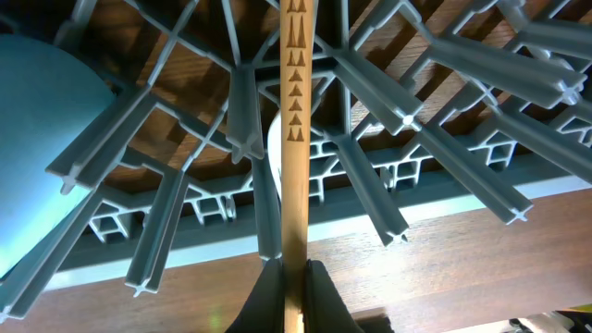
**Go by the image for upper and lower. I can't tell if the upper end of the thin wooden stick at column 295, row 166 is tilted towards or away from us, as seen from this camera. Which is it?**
Towards

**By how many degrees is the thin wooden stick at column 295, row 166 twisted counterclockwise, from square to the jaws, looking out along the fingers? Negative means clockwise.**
0

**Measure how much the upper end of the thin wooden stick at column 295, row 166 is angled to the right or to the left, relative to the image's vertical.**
0 deg

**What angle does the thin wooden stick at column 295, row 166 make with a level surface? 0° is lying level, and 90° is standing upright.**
18 deg

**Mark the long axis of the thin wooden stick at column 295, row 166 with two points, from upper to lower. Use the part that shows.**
column 296, row 0 and column 295, row 332

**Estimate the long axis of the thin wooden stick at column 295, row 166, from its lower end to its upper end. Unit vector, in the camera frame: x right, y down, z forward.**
[0.00, -0.97, -0.26]

